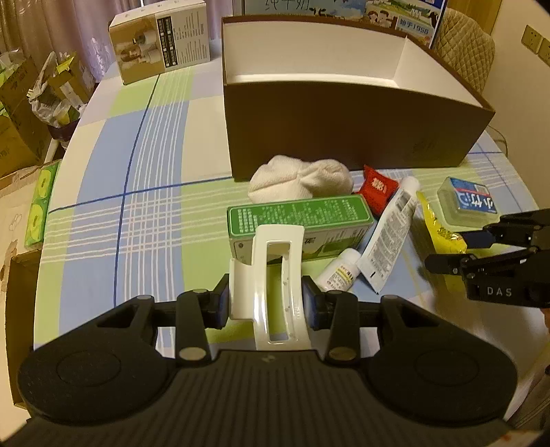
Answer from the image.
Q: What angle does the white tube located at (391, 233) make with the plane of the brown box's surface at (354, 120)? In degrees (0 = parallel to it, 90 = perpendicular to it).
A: 47 degrees
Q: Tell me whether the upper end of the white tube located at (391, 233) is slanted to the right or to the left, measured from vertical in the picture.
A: to the right
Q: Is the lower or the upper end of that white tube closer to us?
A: the lower end
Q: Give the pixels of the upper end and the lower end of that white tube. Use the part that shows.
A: (412, 176) and (366, 287)
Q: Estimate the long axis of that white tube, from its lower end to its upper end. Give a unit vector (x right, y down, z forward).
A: [0.55, -0.75, 0.37]
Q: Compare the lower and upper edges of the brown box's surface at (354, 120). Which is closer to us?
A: the upper edge
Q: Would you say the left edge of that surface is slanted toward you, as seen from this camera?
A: yep
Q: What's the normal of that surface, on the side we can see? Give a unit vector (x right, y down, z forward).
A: [0.16, 0.86, -0.48]
